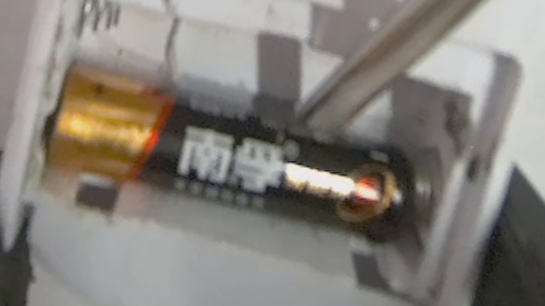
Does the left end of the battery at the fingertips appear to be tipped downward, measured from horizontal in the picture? no
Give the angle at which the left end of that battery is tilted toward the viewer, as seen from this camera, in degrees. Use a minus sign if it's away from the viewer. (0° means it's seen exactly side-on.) 12
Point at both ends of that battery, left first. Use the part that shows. [52, 106] and [416, 210]
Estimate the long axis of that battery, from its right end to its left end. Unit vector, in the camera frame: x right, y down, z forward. (-0.95, -0.21, -0.24)
